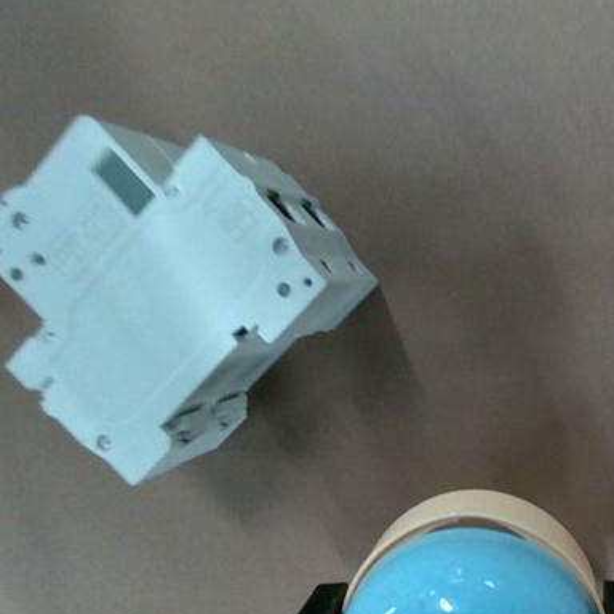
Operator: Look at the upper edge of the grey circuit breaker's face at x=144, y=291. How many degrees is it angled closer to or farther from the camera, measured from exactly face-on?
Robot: 3 degrees closer
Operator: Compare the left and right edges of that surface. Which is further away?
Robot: Left
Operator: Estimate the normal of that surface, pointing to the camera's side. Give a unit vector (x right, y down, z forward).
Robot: (-0.42, 0.05, -0.91)
